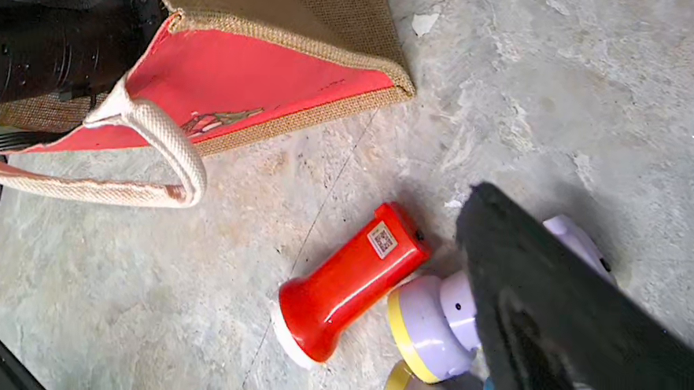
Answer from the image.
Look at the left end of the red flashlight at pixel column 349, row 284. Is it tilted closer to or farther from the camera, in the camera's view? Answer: Farther.
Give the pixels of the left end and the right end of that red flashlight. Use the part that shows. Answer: column 281, row 346 and column 414, row 224
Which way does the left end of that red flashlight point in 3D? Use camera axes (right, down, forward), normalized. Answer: x=-0.73, y=0.63, z=0.28
